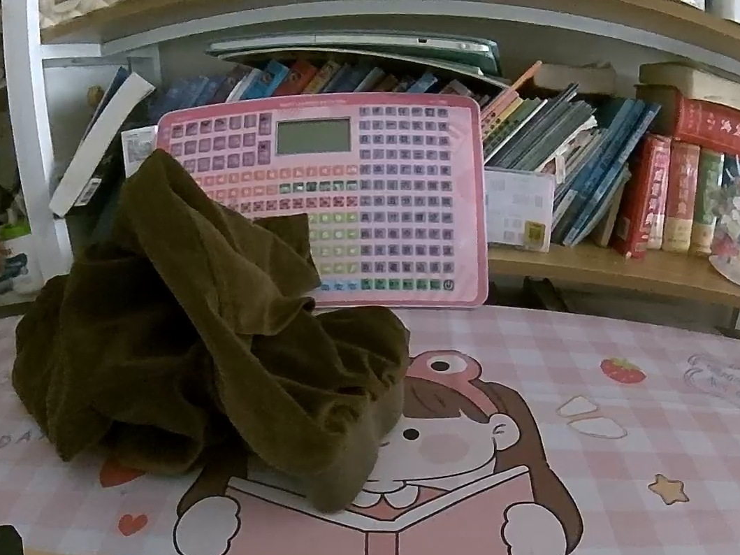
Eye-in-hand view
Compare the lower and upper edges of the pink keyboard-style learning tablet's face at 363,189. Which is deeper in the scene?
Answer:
Upper.
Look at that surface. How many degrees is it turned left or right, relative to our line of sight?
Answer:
1 degree left.
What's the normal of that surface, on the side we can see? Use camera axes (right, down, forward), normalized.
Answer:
(0.00, -0.14, -0.99)
